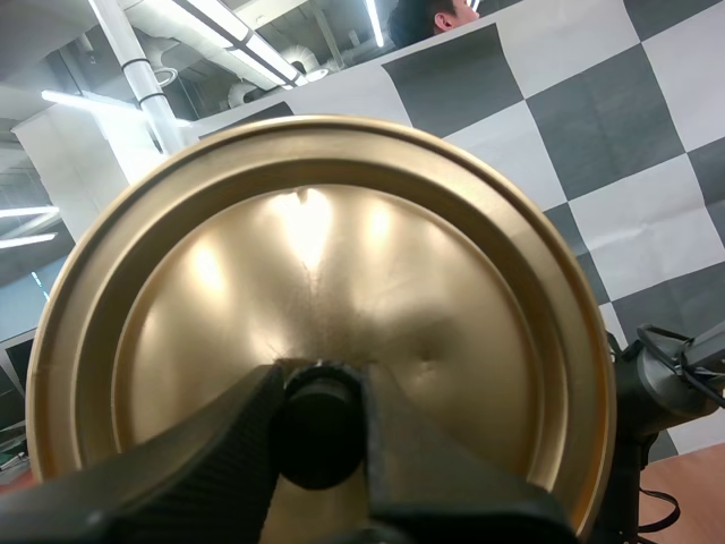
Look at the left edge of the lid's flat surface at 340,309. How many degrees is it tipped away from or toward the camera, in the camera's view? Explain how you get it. Normal (right, down, forward): [-0.03, -0.03, -1.00]
Result: Away by 4°.
